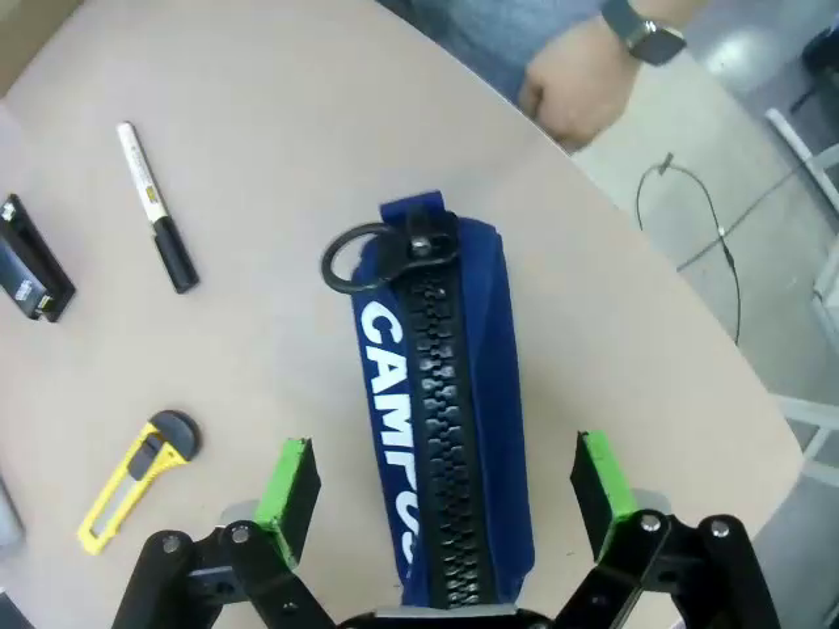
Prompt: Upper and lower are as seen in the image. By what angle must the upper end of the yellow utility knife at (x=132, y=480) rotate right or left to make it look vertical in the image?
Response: Turn it 39 degrees left

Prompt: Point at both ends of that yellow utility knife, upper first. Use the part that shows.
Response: (x=186, y=415) and (x=81, y=546)

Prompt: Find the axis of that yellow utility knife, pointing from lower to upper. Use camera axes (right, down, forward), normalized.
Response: x=0.71, y=-0.70, z=-0.05

